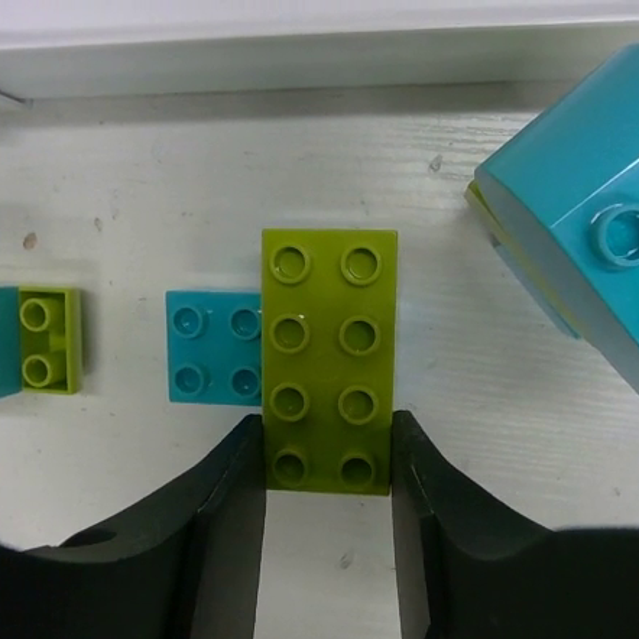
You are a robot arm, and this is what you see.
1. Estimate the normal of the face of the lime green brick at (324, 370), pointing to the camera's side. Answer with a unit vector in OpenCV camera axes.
[-0.12, 0.11, -0.99]
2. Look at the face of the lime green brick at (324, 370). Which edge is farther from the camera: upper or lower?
lower
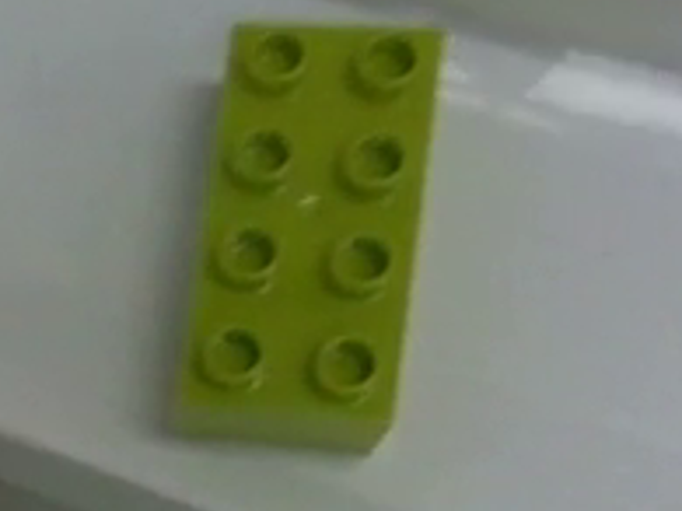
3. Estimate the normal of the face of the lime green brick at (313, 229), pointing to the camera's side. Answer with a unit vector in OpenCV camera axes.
[0.12, -0.36, -0.92]
